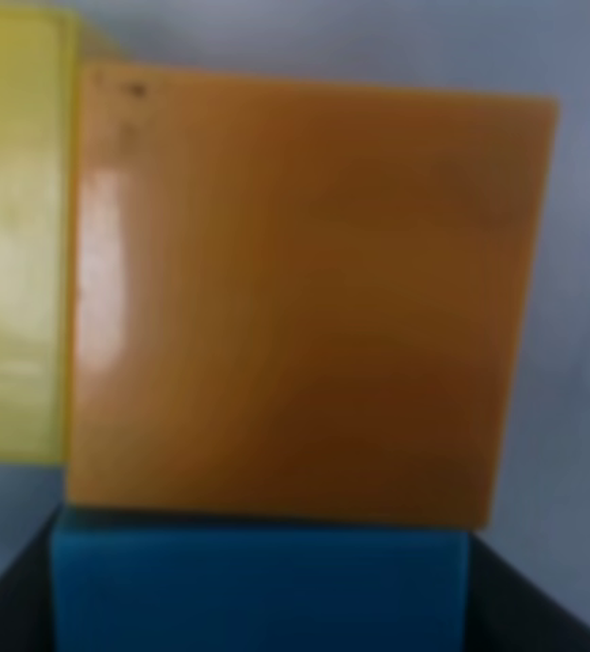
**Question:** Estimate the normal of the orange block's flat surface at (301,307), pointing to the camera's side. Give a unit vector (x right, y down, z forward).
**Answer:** [0.10, 0.26, -0.96]

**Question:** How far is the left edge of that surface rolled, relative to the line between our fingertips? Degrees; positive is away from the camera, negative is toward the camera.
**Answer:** 1

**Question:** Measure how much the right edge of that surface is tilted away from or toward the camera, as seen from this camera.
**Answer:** 6 degrees away from the camera.

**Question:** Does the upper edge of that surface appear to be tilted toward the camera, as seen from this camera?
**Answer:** Yes.

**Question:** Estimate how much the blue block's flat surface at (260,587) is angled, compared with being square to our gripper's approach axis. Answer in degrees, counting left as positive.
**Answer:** 1

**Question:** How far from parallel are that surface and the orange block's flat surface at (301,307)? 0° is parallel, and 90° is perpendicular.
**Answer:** 1 degree.

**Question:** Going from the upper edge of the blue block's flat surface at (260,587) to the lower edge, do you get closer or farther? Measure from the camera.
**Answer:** Farther.

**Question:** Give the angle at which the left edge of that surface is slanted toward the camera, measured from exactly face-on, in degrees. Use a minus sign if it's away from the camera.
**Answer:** 4

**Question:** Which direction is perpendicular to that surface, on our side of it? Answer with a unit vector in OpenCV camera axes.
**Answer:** [0.10, 0.25, -0.96]

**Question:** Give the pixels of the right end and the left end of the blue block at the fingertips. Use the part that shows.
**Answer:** (472,588) and (50,590)

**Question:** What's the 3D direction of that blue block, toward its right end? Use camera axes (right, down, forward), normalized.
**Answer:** [0.99, -0.01, 0.10]

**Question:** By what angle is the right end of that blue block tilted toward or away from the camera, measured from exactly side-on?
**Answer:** 3 degrees away from the camera.

